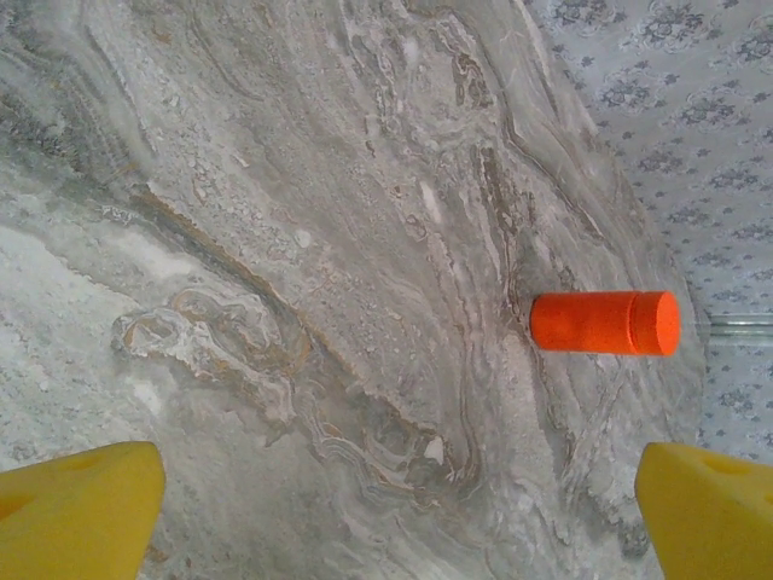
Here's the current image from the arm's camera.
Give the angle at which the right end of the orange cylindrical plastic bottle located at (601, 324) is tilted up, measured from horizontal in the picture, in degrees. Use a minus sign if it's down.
-1
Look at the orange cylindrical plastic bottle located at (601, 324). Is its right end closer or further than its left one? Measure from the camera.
Closer.
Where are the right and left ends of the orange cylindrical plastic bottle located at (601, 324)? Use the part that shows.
(679, 325) and (530, 322)
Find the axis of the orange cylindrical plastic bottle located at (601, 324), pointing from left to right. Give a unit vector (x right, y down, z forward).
x=0.64, y=-0.03, z=-0.77
